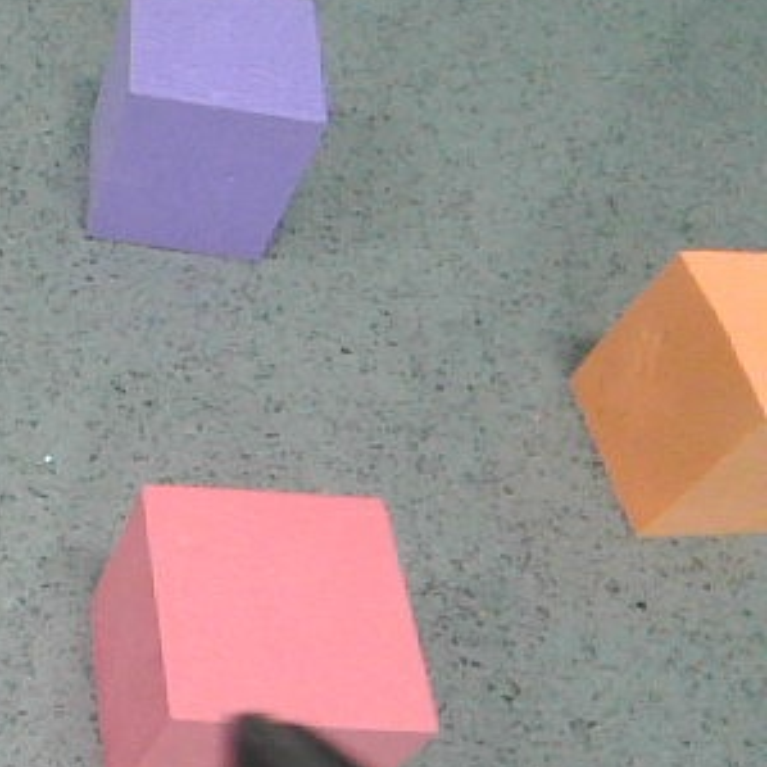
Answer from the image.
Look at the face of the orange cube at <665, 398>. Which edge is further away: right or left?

left

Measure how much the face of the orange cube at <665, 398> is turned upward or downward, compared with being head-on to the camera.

1° up

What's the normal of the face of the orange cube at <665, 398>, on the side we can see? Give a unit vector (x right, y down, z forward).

(-0.90, -0.01, -0.44)

